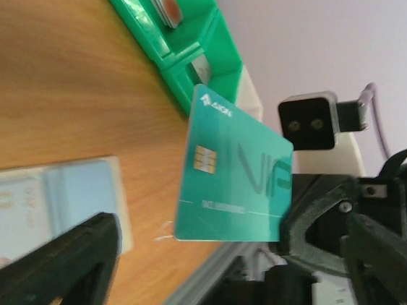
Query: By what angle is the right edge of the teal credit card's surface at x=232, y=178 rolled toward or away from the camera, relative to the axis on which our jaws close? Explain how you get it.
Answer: Normal (right, down, forward): [0.75, -0.02, -0.67]
Line between the fingertips: [0.99, 0.01, -0.10]
Result: 54 deg away
